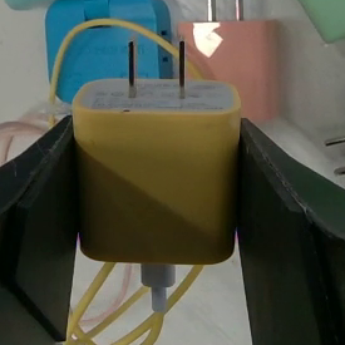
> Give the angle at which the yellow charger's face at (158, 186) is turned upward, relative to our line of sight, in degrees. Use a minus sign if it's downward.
-26
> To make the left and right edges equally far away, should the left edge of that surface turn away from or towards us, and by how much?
turn it 4° towards us
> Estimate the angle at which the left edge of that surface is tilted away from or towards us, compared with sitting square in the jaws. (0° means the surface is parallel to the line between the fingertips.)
3° away from us
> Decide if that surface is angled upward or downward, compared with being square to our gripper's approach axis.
upward
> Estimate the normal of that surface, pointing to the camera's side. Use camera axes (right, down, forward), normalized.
x=-0.04, y=0.41, z=-0.91
